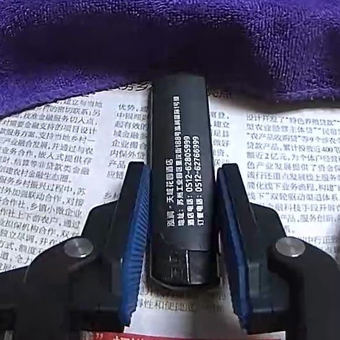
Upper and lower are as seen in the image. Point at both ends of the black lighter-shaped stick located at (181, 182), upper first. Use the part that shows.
(178, 75) and (185, 289)

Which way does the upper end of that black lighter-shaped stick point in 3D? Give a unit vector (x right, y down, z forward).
x=-0.01, y=-0.92, z=0.40

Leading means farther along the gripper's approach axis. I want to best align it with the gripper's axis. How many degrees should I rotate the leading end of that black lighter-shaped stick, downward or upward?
turn it 38 degrees downward

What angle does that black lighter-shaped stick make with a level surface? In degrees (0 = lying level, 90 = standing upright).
0 degrees

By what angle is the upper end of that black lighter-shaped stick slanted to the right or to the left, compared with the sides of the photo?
2 degrees to the left

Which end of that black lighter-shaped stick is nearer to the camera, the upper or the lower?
the lower end

